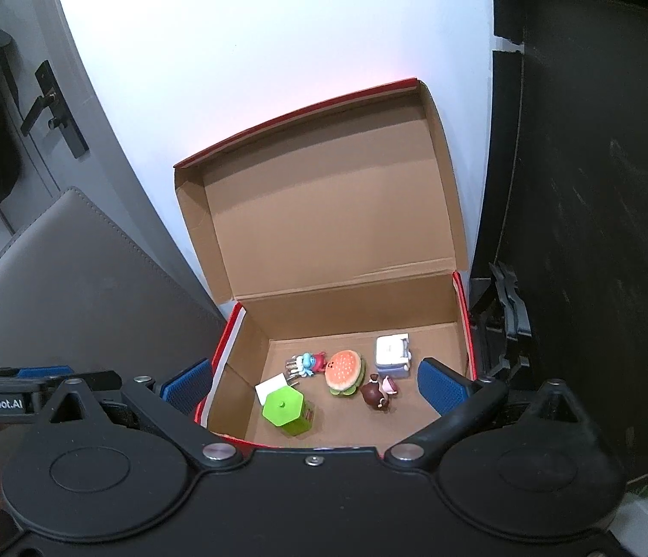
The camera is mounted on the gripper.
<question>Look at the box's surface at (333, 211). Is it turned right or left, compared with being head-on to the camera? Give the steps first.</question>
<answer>Normal (right, down, forward): x=-0.26, y=0.32, z=-0.91
Result: Left</answer>
